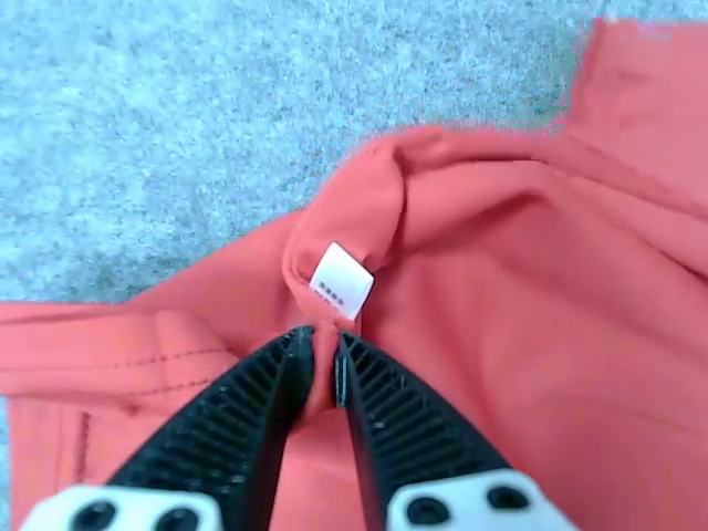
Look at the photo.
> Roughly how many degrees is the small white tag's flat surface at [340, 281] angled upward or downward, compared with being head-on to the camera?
Down by 9 degrees
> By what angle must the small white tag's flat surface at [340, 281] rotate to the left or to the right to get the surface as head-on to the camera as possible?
Turn it left by 3 degrees
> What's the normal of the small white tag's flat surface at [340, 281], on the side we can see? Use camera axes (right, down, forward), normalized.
x=0.08, y=0.12, z=-0.99
